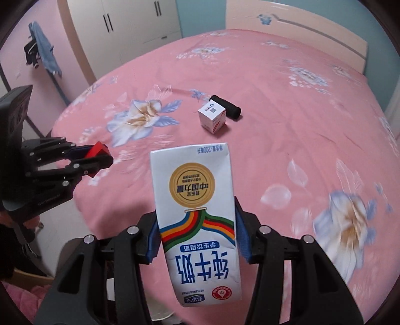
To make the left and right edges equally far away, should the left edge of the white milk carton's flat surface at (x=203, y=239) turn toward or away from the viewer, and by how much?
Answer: Turn it away from the viewer by 5 degrees
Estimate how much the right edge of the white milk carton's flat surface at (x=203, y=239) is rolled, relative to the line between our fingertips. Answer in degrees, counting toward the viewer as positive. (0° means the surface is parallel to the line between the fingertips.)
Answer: -2
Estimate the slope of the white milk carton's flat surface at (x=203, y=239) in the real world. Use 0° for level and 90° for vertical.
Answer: 26 degrees
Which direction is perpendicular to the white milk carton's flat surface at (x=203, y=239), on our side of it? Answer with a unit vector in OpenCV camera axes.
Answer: x=0.05, y=-0.16, z=-0.99
